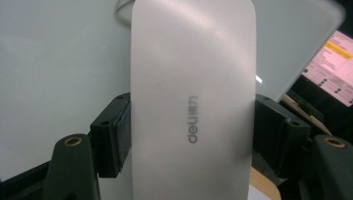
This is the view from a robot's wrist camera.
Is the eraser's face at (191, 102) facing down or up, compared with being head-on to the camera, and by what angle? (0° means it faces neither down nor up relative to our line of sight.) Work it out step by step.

Normal (right, down, forward): [0.02, 0.03, -1.00]
Result: 2° down

